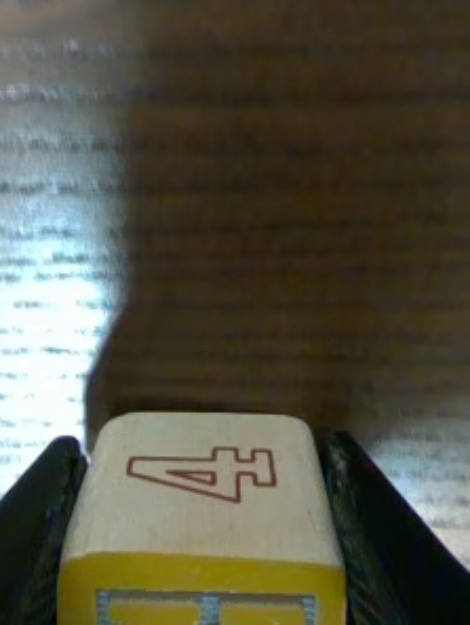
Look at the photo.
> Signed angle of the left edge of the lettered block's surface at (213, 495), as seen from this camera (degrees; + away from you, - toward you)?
-3
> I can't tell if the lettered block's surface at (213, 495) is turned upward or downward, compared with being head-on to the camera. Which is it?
Upward.
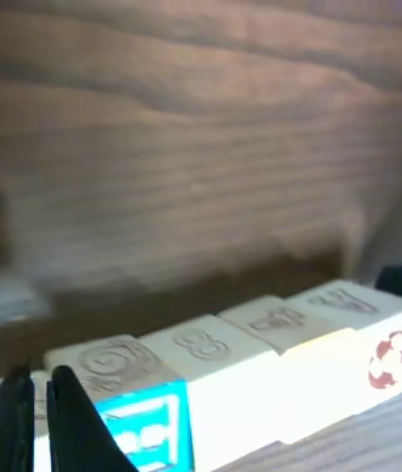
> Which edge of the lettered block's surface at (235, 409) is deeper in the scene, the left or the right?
The right edge.
